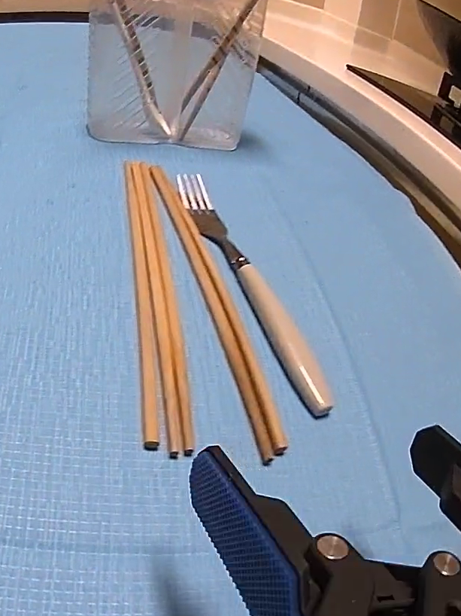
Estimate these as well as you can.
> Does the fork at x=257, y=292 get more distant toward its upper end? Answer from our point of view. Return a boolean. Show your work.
Ends: upper x=176, y=176; lower x=325, y=414
Axis, lower to upper (right, down, forward): x=-0.39, y=-0.67, z=0.63
Result: True
